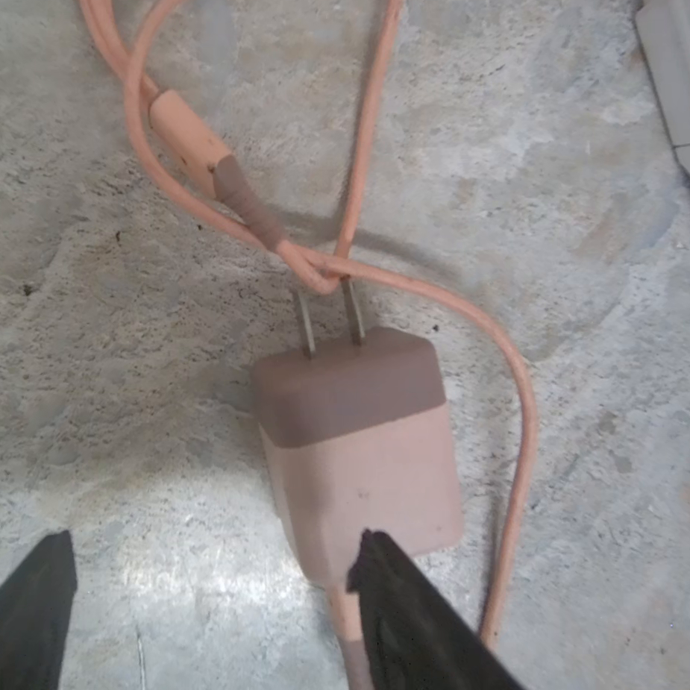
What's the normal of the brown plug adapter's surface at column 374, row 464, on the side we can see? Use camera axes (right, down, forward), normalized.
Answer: [0.38, 0.16, -0.91]
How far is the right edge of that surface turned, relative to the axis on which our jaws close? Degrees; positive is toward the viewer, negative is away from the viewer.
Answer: -8
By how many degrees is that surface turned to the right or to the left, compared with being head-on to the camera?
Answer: 26° right
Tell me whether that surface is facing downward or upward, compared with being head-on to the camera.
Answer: Down
